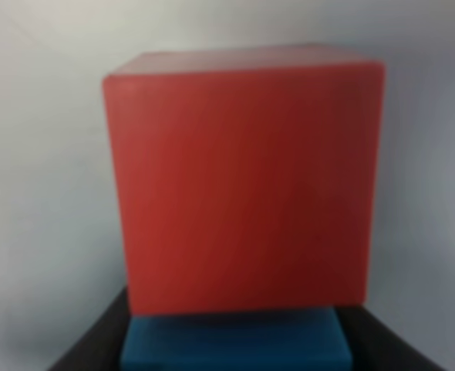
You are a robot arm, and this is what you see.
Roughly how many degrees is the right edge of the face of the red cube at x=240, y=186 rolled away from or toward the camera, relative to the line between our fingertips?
2° away from the camera
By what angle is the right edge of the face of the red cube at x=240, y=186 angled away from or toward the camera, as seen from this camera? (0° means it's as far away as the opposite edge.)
7° away from the camera
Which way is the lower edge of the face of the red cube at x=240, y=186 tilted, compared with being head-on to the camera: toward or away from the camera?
away from the camera
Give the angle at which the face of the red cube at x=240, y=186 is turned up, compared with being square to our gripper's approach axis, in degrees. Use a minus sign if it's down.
2
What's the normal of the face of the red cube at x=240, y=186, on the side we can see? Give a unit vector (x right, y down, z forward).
(0.09, 0.35, -0.93)
